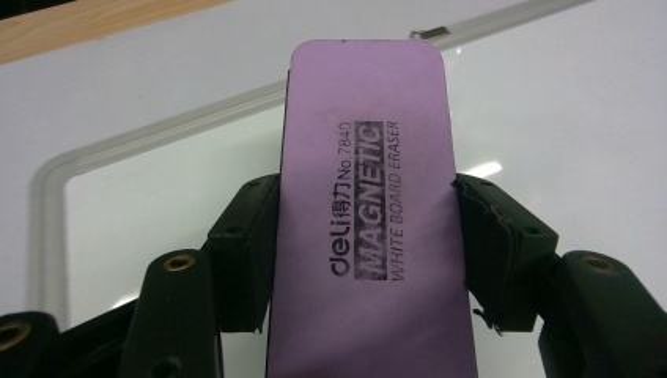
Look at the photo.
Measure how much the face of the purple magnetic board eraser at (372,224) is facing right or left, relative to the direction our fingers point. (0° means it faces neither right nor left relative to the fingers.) 1° left
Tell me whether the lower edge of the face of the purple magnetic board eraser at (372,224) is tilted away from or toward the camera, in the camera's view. toward the camera
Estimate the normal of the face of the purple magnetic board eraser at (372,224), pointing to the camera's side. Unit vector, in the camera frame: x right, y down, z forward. [-0.02, -0.33, -0.95]
